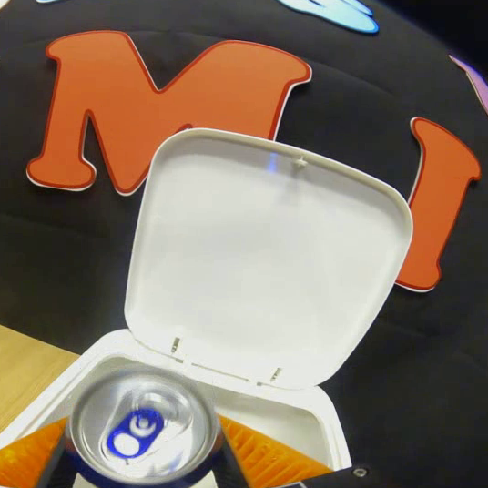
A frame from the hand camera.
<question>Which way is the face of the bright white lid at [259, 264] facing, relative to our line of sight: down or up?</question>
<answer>Down.</answer>
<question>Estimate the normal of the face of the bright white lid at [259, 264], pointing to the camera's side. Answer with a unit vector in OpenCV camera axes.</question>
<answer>x=-0.05, y=0.20, z=-0.98</answer>
